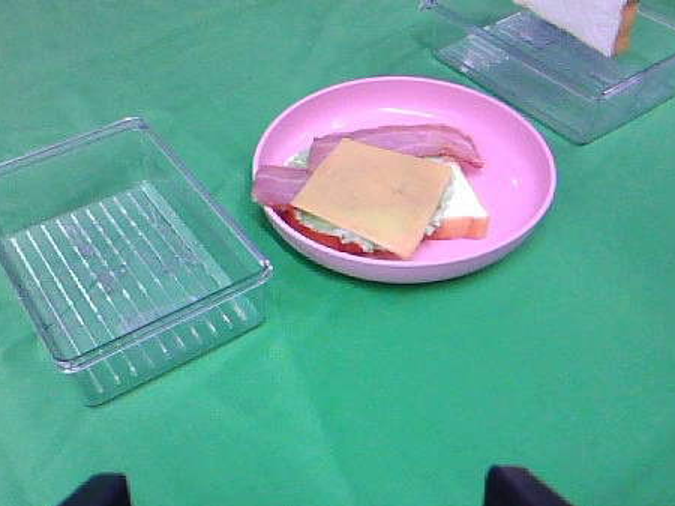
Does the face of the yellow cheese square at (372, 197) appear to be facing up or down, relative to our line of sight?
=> up
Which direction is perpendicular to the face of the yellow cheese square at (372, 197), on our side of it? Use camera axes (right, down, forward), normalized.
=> (0.08, -0.54, -0.83)
